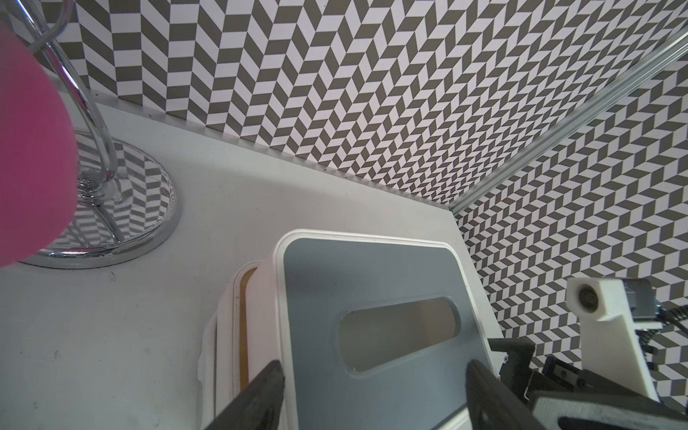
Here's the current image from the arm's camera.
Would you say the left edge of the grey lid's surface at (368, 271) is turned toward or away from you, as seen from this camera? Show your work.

Normal (right, down, forward): [0.52, -0.42, -0.75]
Result: toward me

